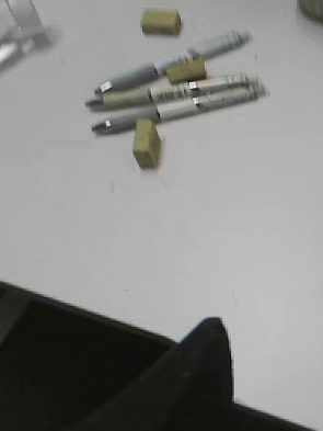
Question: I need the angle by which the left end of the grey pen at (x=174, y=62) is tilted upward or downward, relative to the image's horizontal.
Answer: Down by 21 degrees

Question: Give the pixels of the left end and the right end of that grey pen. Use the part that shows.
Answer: (x=95, y=93) and (x=248, y=33)

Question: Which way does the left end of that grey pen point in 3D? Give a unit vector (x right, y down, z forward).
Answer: [-0.89, 0.46, -0.04]

